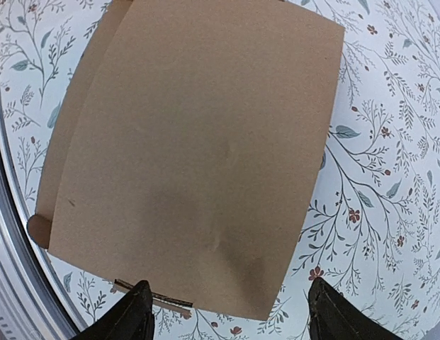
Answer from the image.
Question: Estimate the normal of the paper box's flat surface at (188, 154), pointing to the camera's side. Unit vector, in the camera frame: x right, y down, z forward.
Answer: (0.06, -0.02, -1.00)

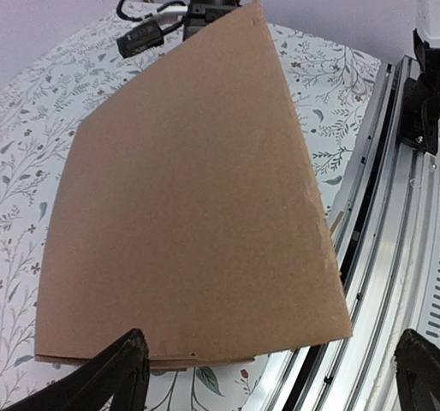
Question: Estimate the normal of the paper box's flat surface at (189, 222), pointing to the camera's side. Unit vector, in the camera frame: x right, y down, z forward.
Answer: (-0.59, -0.38, -0.71)

